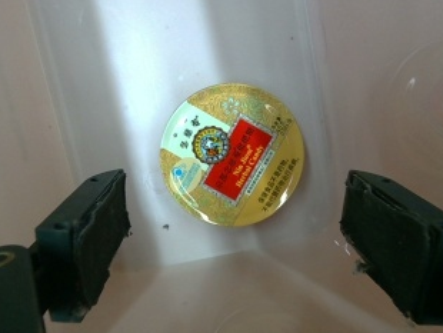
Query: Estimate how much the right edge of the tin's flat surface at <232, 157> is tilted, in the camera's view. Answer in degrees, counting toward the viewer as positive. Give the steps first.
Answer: Normal (right, down, forward): x=0.05, y=0.11, z=-0.99
Result: -5
